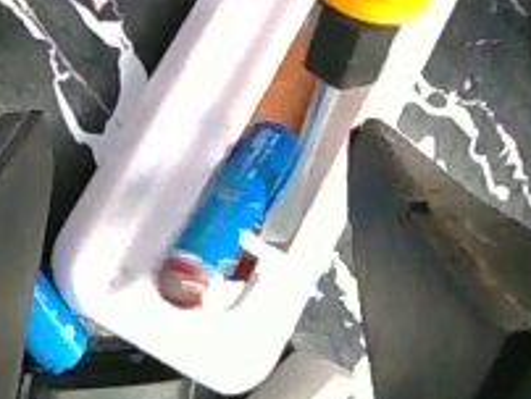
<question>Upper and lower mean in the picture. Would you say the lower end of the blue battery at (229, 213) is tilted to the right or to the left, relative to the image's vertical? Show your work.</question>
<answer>Ends: lower (171, 302); upper (285, 127)
Result: to the left</answer>
